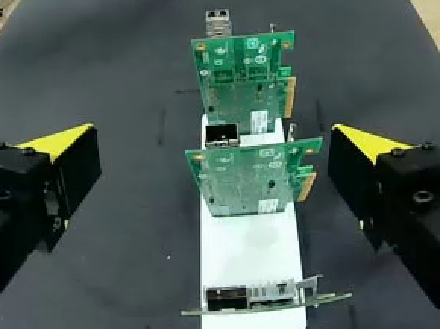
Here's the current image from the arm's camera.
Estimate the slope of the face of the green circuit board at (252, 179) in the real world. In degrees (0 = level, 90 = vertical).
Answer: 89°
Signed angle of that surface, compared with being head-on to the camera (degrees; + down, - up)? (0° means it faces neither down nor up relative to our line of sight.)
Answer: 69
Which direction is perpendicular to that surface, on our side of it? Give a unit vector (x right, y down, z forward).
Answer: (0.02, 0.91, -0.41)
